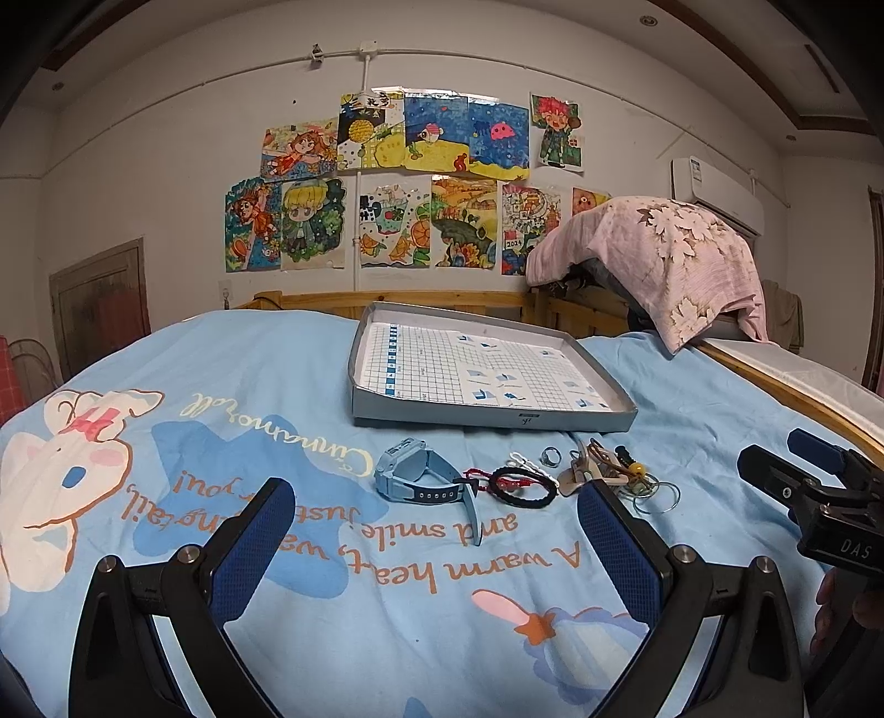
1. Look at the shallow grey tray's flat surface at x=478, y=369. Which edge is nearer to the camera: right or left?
The left edge.
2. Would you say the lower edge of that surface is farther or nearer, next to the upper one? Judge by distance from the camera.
Nearer.
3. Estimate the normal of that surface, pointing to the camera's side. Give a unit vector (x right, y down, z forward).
[0.17, -0.85, -0.49]
